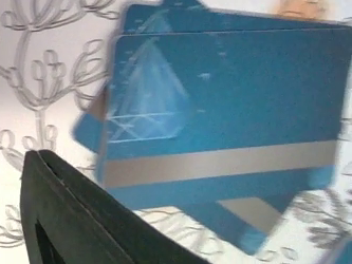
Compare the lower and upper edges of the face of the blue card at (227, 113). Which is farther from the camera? Lower.
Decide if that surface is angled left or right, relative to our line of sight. Right.
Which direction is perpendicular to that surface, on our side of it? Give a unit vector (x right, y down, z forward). (0.65, 0.34, -0.68)
